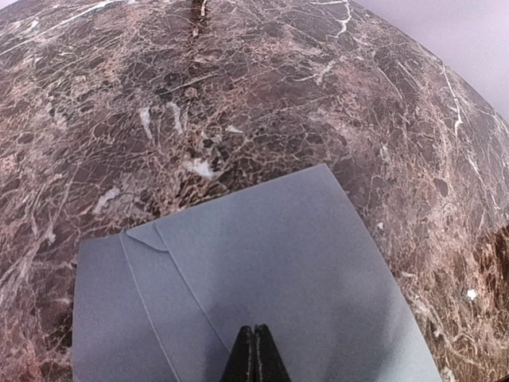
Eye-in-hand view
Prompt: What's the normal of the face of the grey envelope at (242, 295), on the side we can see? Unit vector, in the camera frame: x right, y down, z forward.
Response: (0.23, -0.48, -0.85)

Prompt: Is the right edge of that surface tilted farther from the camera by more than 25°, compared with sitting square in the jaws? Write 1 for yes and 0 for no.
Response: 0

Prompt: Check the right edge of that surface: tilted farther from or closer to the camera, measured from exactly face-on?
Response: farther

